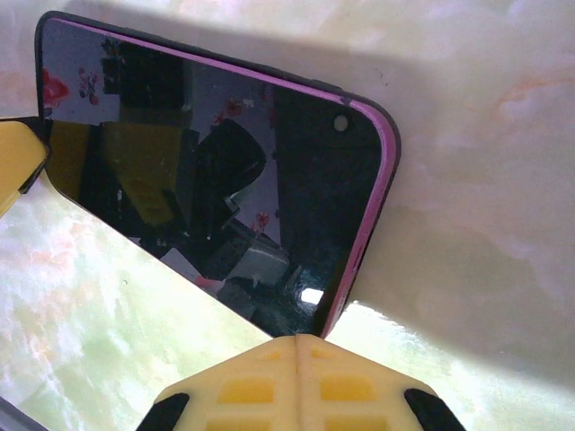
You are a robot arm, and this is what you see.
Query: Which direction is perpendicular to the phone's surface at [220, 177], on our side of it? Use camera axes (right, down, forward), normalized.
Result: (-0.50, 0.27, -0.82)
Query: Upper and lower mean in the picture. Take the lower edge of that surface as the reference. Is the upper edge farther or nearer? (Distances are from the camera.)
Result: Nearer.
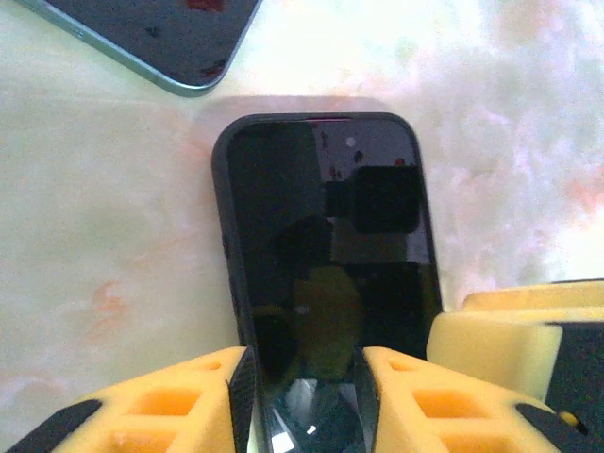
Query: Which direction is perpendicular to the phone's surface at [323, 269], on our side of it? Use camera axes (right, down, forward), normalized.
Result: (0.43, -0.03, -0.90)
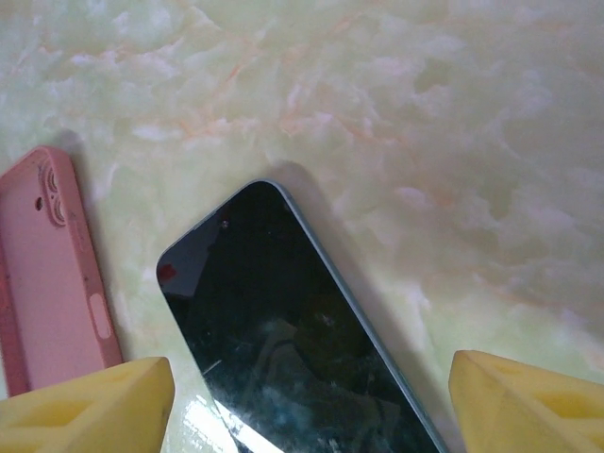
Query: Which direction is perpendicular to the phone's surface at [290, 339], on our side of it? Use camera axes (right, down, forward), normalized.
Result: (-0.37, -0.05, -0.93)
